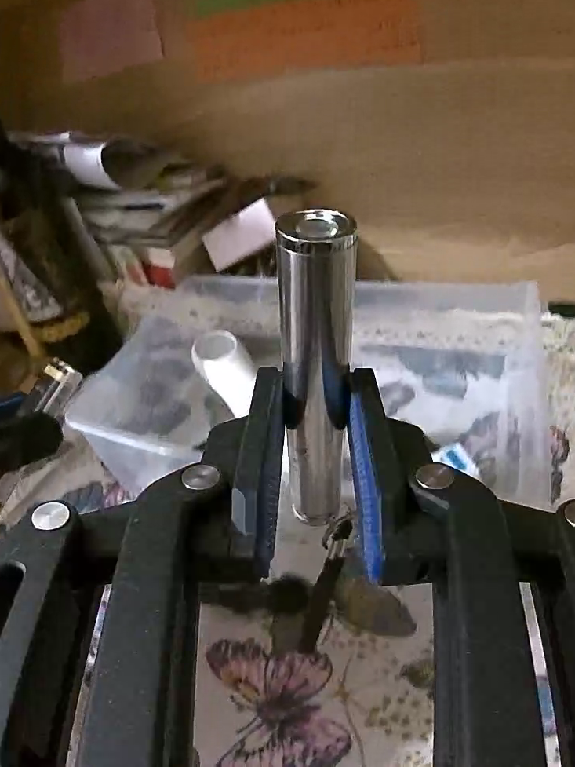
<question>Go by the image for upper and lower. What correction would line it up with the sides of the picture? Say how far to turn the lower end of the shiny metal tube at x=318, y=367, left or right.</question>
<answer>0°</answer>
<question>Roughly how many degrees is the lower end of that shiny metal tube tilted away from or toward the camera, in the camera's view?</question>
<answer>away from the camera by 37°</answer>
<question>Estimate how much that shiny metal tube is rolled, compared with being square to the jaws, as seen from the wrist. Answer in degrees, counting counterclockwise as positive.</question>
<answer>0</answer>
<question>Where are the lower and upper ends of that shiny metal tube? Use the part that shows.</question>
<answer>x=316, y=524 and x=319, y=209</answer>
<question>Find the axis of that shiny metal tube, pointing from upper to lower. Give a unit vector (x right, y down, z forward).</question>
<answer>x=0.02, y=0.82, z=0.57</answer>
